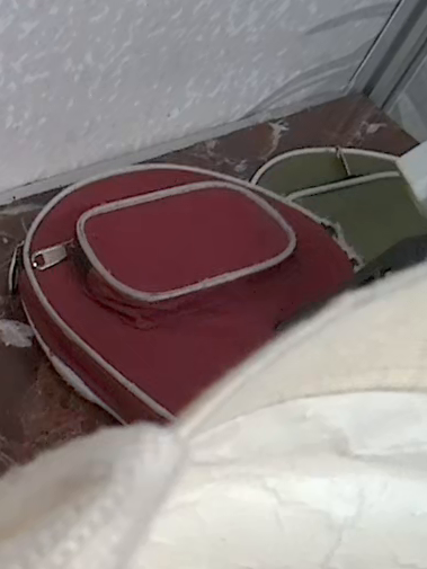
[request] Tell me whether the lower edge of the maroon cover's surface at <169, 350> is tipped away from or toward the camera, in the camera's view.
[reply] Toward.
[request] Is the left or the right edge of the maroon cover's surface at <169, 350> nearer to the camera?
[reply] Left.
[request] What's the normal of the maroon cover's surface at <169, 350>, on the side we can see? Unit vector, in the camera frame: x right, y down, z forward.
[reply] (0.37, -0.65, -0.66)
